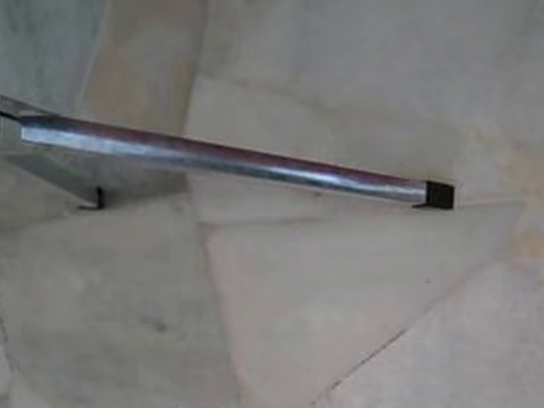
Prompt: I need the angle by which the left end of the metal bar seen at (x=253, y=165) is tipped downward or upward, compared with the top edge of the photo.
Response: up by 9 degrees

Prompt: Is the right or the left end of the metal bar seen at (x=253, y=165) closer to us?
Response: left

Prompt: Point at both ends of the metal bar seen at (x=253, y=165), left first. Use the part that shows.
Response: (x=19, y=127) and (x=453, y=198)

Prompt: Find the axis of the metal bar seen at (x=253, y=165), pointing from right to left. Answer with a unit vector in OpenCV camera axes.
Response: (-0.89, -0.09, -0.45)

